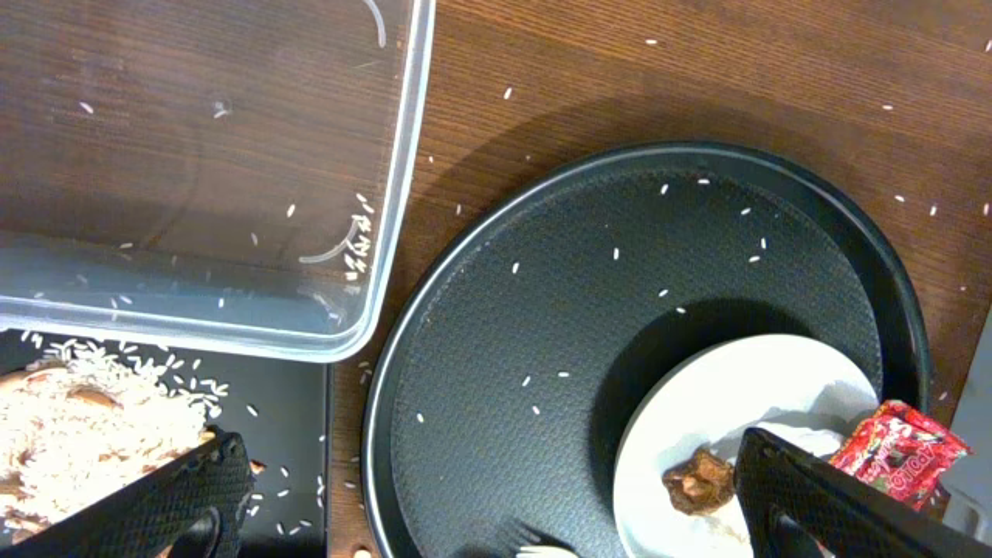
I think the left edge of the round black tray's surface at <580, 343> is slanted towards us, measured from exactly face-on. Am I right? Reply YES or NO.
YES
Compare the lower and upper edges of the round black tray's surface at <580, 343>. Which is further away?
The lower edge.
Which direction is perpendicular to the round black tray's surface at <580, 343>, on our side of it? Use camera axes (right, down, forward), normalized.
x=0.15, y=0.18, z=-0.97
